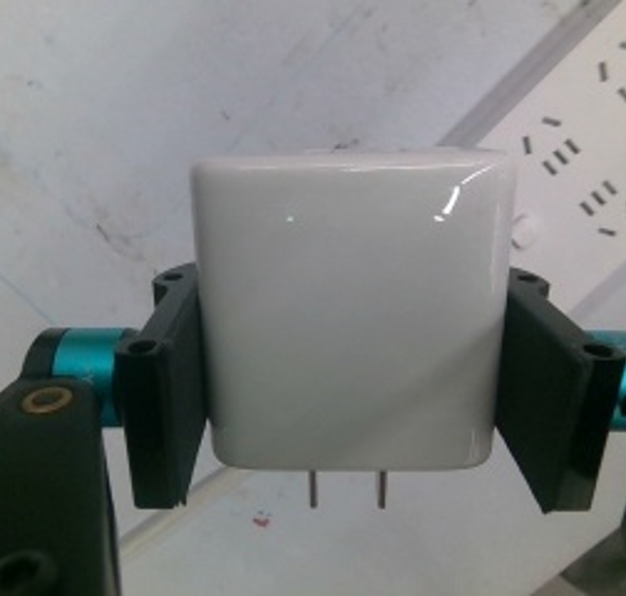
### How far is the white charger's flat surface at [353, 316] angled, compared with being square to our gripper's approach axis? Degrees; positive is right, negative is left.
-2

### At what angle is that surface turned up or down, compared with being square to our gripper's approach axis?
1 deg up

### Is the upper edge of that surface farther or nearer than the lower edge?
nearer

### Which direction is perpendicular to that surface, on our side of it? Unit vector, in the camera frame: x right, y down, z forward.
(-0.01, 0.28, -0.96)

